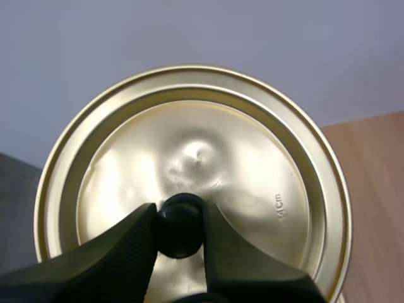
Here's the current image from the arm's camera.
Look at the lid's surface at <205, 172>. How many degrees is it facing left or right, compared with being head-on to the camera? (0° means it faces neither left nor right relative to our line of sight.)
4° left.
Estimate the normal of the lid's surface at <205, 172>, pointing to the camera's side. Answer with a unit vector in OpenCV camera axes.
[-0.08, -0.11, -0.99]
